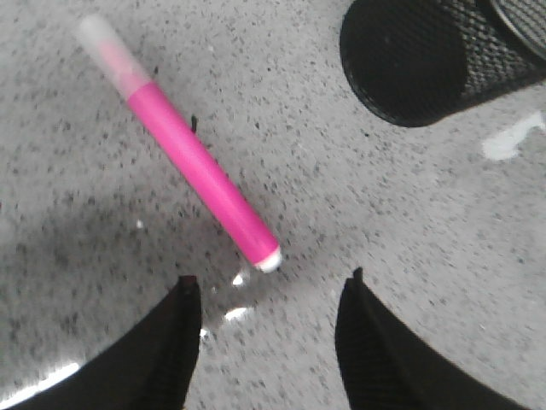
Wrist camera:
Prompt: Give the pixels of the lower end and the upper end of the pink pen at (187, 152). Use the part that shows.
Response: (277, 267) and (83, 19)

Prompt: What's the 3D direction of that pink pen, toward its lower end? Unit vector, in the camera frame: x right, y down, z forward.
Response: [0.61, 0.79, 0.10]

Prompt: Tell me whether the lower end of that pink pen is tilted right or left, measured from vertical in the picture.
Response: right

